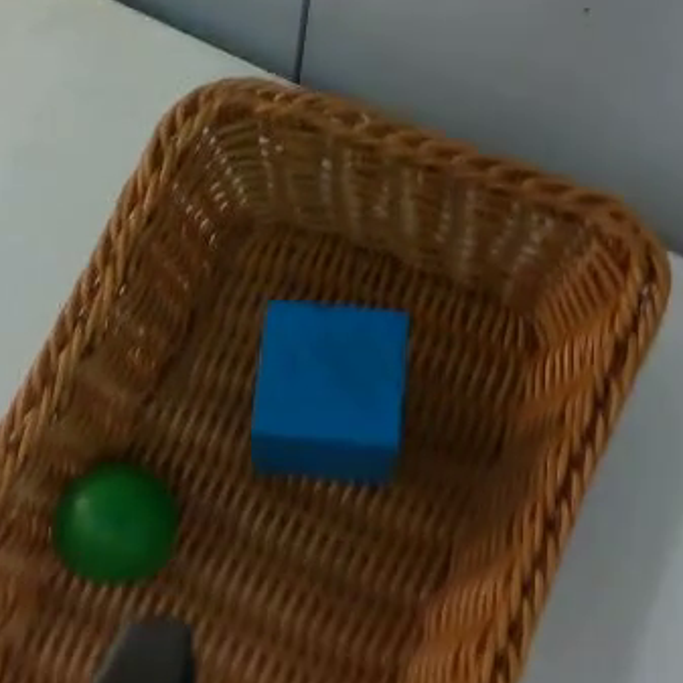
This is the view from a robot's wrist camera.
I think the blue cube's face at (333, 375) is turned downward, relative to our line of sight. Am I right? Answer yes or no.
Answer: no
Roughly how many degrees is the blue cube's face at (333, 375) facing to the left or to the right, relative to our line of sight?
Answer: right by 4°
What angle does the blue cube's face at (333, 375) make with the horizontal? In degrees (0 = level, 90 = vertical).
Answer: 2°
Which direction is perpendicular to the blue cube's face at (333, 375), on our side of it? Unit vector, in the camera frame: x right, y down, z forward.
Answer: [0.08, -0.35, -0.93]
